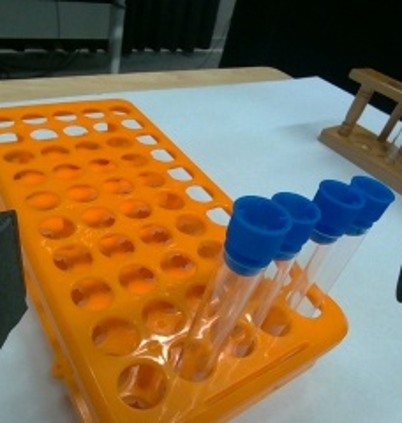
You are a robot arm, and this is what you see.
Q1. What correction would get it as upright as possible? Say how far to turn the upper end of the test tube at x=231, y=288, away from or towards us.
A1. Turn it 4 deg away from us

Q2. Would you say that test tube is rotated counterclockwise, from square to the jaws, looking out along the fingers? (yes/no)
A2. No

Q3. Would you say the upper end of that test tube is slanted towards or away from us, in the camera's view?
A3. Towards us

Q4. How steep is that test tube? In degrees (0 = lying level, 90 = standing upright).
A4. 86 deg

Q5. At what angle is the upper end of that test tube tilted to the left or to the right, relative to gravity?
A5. 1 deg to the right

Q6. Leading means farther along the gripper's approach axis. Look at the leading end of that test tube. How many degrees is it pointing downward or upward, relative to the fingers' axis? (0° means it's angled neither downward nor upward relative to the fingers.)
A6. 64 deg downward

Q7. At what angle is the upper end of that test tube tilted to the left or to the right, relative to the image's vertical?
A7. 25 deg to the right

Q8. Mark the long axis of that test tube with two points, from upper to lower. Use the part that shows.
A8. x=271, y=201 and x=188, y=380

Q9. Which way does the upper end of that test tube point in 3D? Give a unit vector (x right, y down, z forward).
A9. [0.21, -0.71, -0.67]

